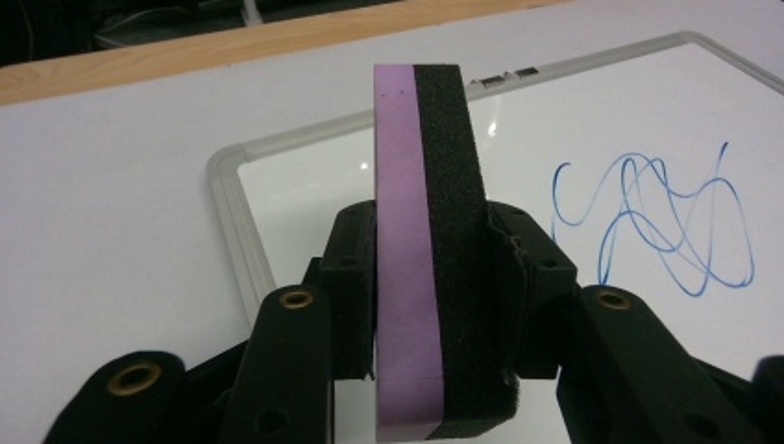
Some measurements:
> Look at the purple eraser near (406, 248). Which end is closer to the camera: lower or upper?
Lower
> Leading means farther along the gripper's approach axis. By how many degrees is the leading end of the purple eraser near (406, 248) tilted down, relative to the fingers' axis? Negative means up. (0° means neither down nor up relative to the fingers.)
-42
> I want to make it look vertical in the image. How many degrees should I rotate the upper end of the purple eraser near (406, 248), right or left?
Turn it 1 degree right
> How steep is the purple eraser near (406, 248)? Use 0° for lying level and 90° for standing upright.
8 degrees
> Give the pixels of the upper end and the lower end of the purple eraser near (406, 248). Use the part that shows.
(401, 66) and (411, 440)
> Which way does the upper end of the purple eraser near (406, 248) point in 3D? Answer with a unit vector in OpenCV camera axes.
[-0.01, -0.87, 0.49]
